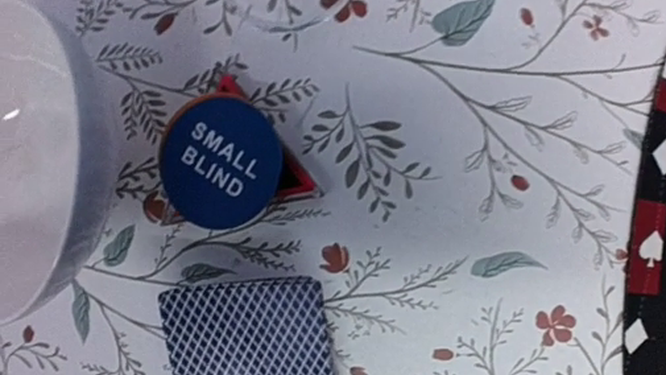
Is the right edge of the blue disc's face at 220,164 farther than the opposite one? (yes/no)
no
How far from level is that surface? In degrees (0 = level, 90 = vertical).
1 deg
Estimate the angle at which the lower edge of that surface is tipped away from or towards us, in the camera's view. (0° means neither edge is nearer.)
3 deg towards
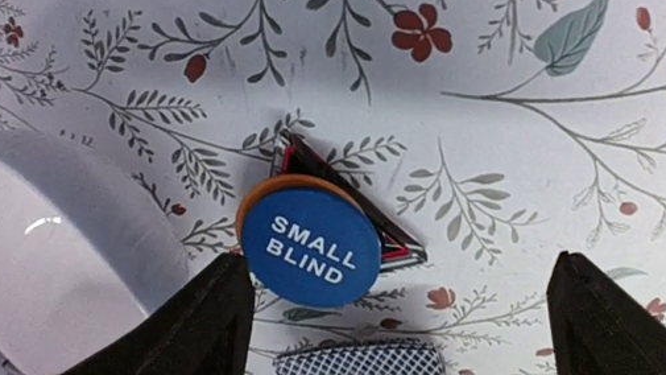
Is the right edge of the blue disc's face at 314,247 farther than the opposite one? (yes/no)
no
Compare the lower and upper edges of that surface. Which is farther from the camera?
lower
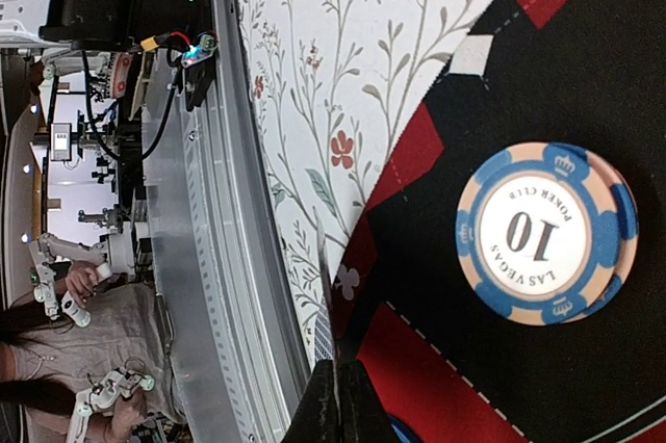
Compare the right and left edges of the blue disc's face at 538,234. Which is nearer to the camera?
right
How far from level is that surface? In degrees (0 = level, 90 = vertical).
3 deg
